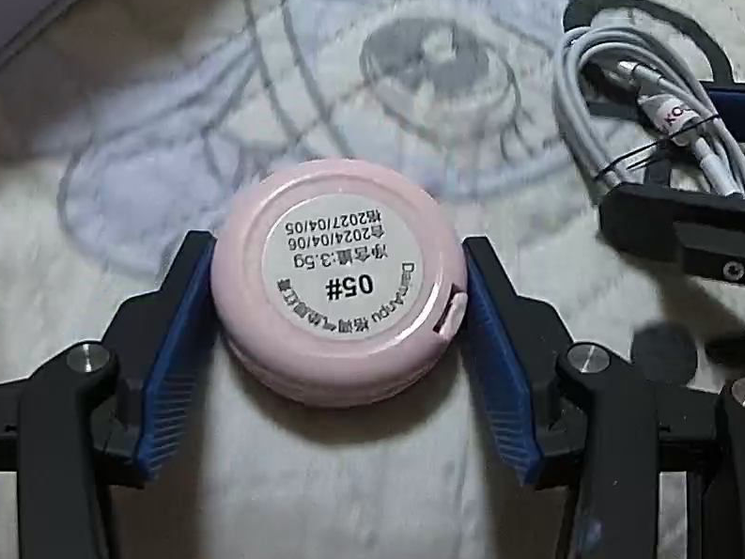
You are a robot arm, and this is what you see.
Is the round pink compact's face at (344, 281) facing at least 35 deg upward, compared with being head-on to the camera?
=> No.
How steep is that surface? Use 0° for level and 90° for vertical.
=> 1 deg.
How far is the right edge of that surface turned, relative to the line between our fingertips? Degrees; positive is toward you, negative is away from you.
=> -4
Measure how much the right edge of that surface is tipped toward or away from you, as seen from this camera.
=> Away by 6 deg.
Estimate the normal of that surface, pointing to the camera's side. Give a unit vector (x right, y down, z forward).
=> x=0.14, y=-0.30, z=-0.94
